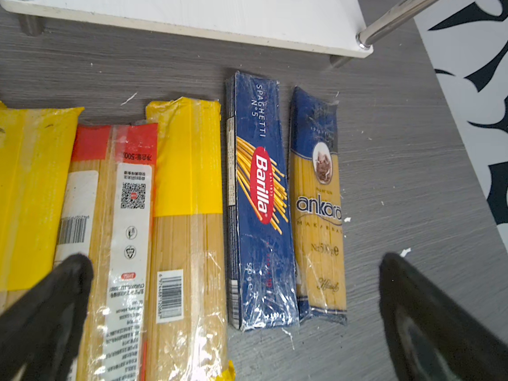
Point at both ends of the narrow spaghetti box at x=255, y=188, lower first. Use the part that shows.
x=262, y=330 and x=250, y=71
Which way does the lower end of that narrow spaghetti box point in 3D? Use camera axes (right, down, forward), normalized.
[0.04, 0.99, -0.15]
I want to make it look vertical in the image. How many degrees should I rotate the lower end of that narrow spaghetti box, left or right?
Turn it 3° left
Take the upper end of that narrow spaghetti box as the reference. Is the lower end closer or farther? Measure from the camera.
Closer
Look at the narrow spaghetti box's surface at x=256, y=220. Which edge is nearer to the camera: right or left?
The left edge
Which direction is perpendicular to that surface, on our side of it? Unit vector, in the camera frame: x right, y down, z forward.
[0.48, -0.16, -0.86]
